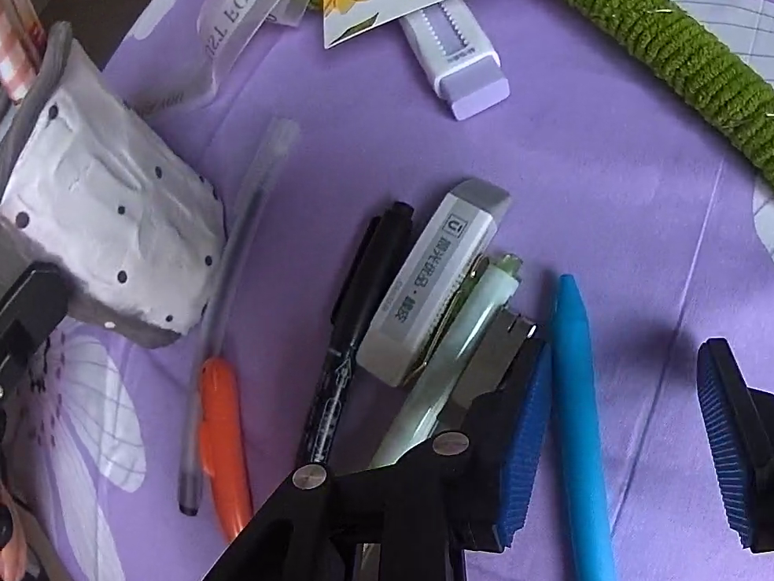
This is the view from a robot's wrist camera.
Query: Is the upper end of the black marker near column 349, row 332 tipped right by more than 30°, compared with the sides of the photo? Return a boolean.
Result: false
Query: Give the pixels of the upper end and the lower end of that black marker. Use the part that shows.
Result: column 400, row 201 and column 310, row 467
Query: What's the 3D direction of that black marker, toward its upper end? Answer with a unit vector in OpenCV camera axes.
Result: [0.37, -0.92, 0.08]
